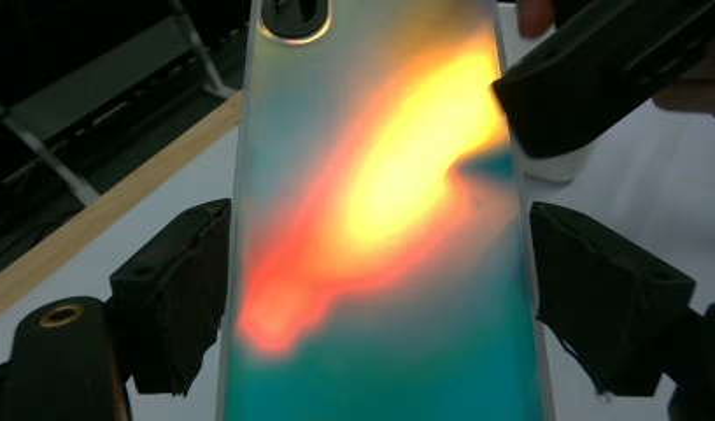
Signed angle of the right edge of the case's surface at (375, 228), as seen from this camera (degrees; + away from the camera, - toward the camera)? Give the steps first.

Normal (right, down, forward): [0.05, -0.29, -0.96]
Result: 6

